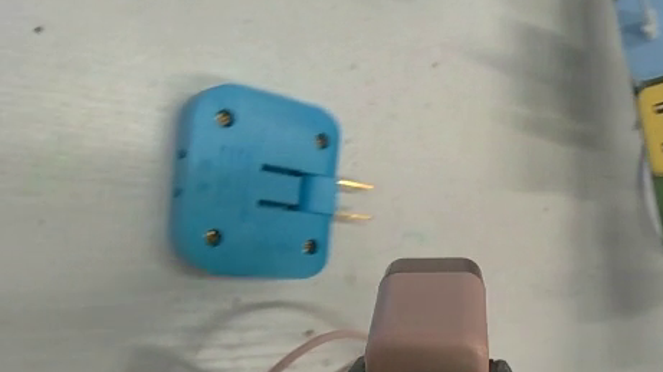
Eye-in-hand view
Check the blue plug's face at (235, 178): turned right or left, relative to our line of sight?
right
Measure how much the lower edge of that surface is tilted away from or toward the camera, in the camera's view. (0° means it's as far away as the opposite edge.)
toward the camera by 1°
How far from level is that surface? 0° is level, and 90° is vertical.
1°
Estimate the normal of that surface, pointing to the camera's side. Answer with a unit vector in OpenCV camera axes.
(0.51, -0.01, -0.86)
